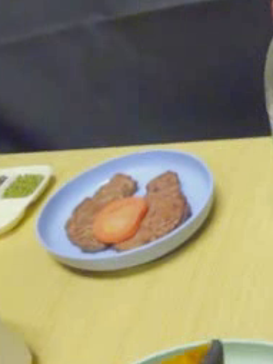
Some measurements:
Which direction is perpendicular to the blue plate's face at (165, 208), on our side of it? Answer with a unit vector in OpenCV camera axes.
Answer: x=-0.33, y=-0.80, z=-0.51
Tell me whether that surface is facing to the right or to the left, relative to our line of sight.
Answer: Left.
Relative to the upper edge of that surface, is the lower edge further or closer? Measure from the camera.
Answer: Closer.
